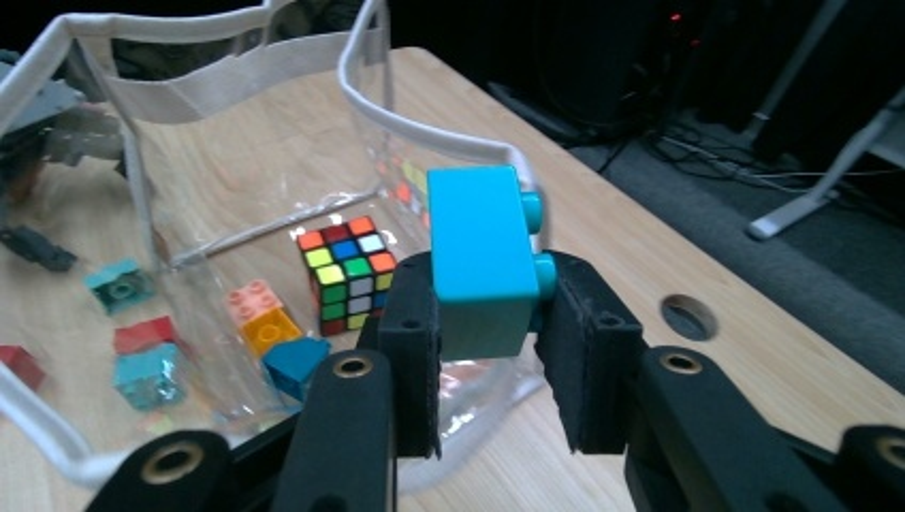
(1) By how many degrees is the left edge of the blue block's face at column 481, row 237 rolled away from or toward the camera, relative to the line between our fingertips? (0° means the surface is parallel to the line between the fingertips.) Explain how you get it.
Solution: Normal (right, down, forward): (0.02, -0.48, -0.87)
Line between the fingertips: (1.00, 0.01, 0.01)
Result: Toward the camera by 1°
